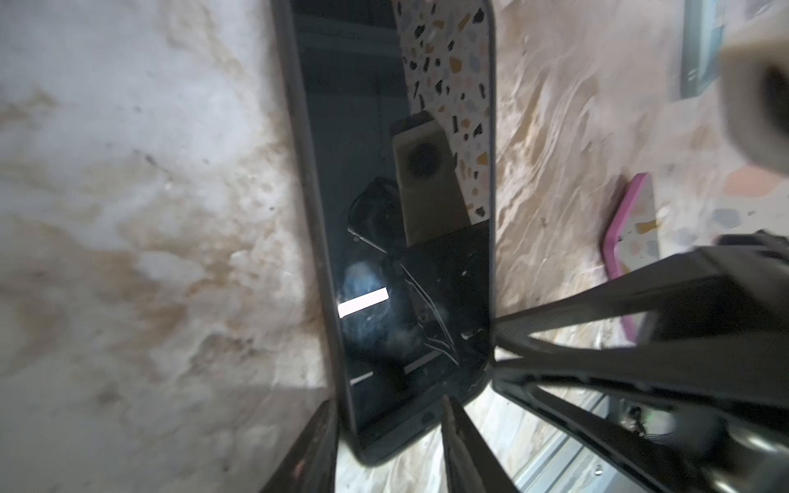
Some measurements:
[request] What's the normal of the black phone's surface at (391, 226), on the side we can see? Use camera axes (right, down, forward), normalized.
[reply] (0.53, 0.11, -0.84)
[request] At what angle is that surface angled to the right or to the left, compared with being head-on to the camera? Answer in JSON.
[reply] {"direction": "right", "degrees": 31}
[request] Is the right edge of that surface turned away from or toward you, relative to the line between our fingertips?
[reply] away
